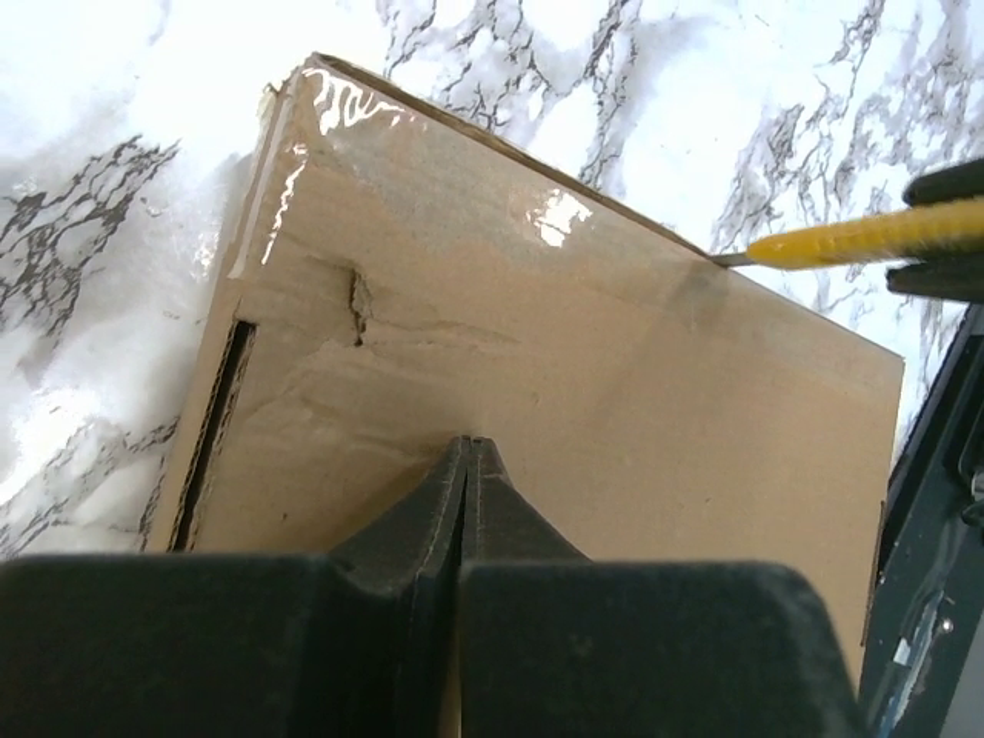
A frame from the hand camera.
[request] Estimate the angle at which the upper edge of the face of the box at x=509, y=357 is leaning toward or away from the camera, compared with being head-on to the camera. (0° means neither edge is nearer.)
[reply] 0°
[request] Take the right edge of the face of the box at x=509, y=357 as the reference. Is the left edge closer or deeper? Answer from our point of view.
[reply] closer
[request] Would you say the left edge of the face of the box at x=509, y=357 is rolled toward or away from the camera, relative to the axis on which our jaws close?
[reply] toward
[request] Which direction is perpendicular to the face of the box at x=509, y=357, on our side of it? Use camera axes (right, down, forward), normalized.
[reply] x=0.46, y=0.02, z=-0.89
